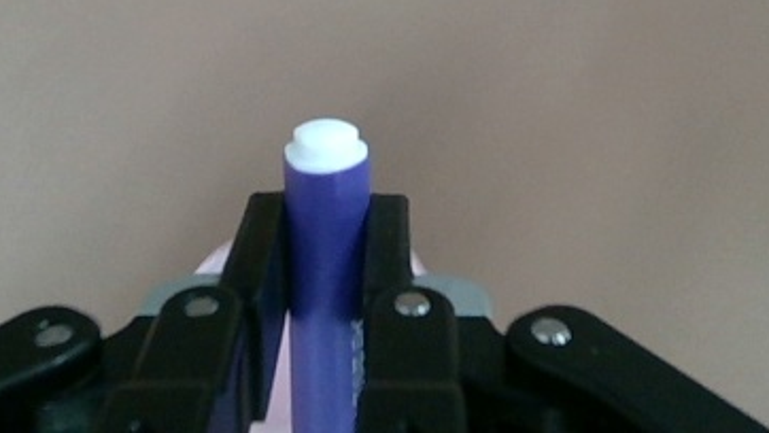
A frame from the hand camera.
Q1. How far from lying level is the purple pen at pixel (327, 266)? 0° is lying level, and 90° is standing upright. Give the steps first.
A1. Ends: upper (326, 119); lower (329, 432)
Axis, lower to upper (right, down, forward): [0.00, -0.93, -0.37]
Up: [0.41, -0.03, -0.91]
Result: 22 degrees

